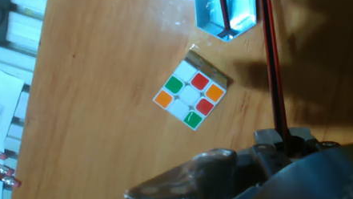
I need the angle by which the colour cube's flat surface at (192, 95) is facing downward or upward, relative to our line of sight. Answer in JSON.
{"direction": "down", "degrees": 17}
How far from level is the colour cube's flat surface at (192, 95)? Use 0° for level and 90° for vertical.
0 deg
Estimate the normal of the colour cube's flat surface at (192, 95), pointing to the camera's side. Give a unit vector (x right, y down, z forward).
[-0.15, 0.30, -0.94]
